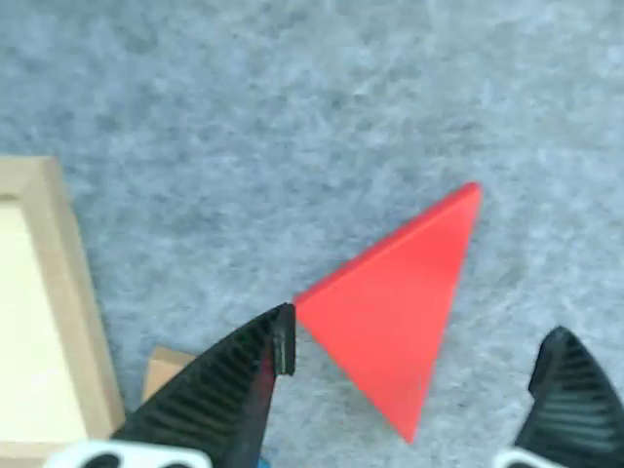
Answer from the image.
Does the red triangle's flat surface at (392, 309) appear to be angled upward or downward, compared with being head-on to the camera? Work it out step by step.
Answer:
Normal (right, down, forward): x=-0.03, y=0.38, z=-0.92
Result: Downward.
